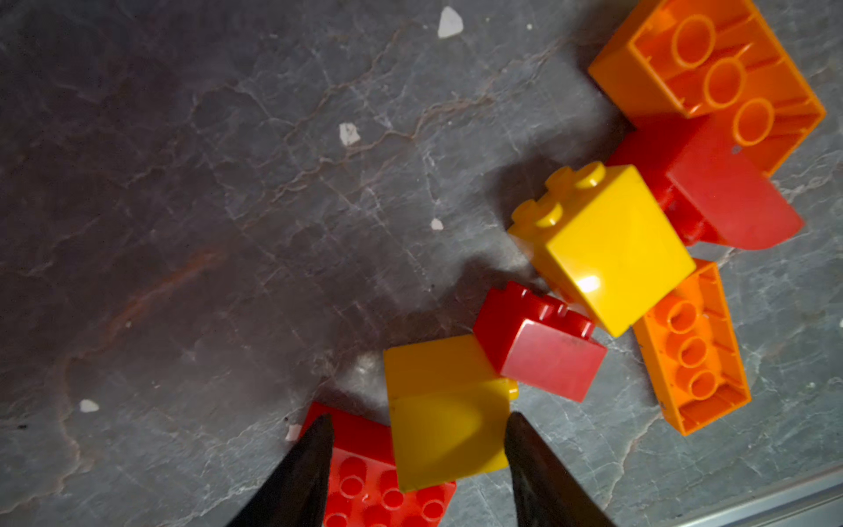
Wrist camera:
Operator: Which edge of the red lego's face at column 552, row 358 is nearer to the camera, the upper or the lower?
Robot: Upper
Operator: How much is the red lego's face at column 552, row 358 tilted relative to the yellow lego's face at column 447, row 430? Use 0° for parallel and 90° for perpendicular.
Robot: 7 degrees
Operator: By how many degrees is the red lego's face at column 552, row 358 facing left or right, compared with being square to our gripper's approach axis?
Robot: Right by 1 degree
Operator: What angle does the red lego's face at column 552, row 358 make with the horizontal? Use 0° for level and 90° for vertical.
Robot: 3 degrees
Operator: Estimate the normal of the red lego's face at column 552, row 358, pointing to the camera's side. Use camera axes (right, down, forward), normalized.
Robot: x=0.04, y=0.20, z=-0.98
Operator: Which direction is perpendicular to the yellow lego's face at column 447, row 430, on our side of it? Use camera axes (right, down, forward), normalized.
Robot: x=0.09, y=0.09, z=-0.99
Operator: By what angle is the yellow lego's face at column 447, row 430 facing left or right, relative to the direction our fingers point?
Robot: Right by 4 degrees
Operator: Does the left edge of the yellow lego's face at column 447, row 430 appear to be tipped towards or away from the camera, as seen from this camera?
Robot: Towards
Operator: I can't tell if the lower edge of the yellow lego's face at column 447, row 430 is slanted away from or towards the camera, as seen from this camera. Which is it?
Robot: Away
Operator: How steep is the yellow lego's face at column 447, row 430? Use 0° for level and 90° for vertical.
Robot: 8 degrees
